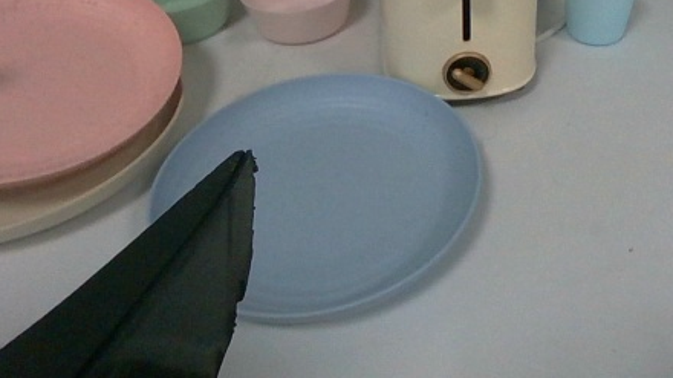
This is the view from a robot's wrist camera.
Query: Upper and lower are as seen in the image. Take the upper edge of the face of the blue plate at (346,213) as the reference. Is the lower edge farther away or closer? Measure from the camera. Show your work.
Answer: Normal (right, down, forward): [-0.12, -0.69, -0.71]
Result: Closer
